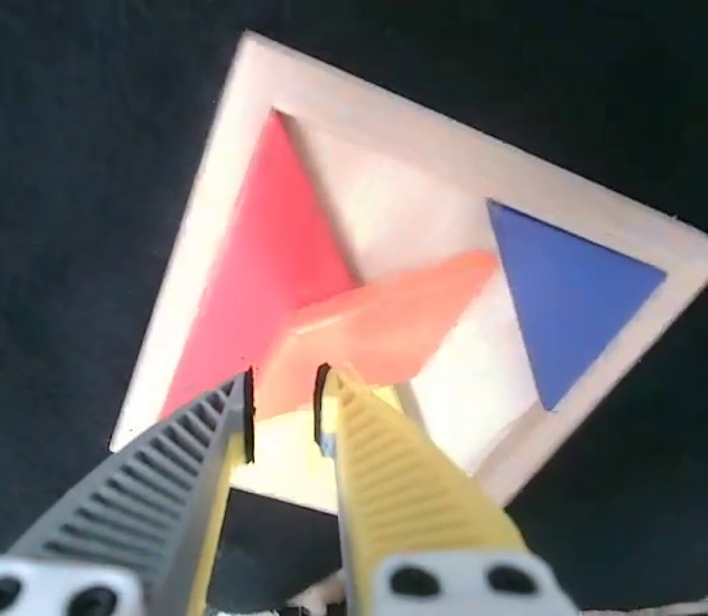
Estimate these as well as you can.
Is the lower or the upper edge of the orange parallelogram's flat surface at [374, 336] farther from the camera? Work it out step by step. Normal (right, down, forward): [0.12, 0.62, -0.78]
Result: the lower edge
